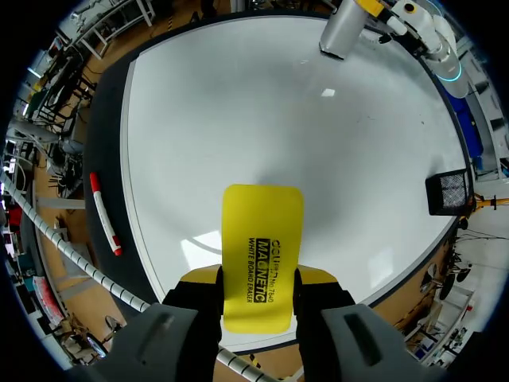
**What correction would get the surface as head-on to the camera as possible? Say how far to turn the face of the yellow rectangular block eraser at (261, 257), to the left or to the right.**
Turn it 2 degrees left.

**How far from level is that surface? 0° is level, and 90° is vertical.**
2 degrees.

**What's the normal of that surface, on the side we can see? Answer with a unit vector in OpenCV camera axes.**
[0.00, -0.12, -0.99]

